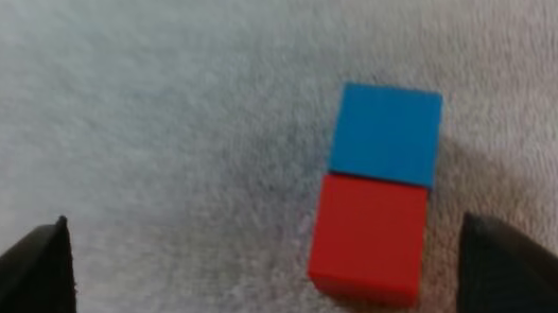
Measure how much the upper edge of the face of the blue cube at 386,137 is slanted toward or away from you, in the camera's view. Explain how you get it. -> Normal (right, down, forward): x=-0.12, y=-0.39, z=-0.91
Result: 24 degrees away from me.
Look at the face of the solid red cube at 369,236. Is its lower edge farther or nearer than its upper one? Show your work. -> Normal (right, down, forward): x=-0.14, y=-0.38, z=-0.92
Result: Nearer.
